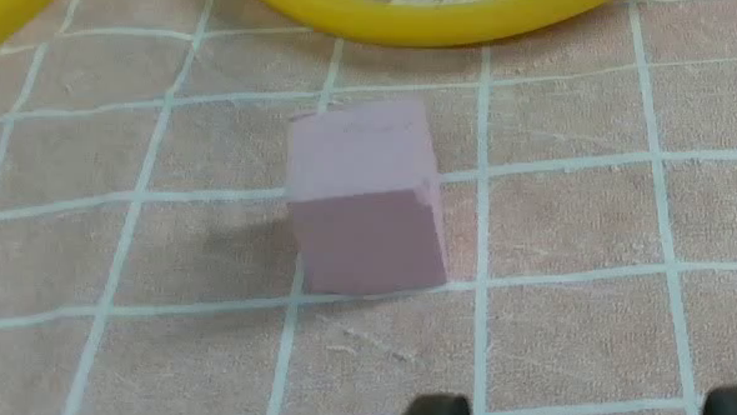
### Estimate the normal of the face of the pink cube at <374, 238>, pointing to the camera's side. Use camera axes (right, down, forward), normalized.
[-0.05, 0.69, -0.72]

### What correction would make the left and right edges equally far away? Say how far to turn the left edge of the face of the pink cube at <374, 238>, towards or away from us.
turn it 3° towards us

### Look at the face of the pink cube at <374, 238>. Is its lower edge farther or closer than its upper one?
farther

